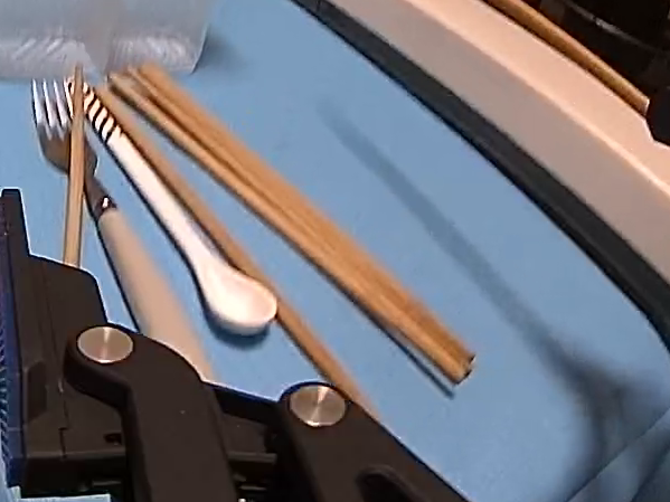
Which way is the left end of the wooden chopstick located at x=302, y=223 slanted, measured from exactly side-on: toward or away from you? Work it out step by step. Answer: Ends: left x=128, y=73; right x=467, y=375
Axis, right to left (right, down, forward): x=-0.72, y=-0.63, z=0.29
Result: Away from me
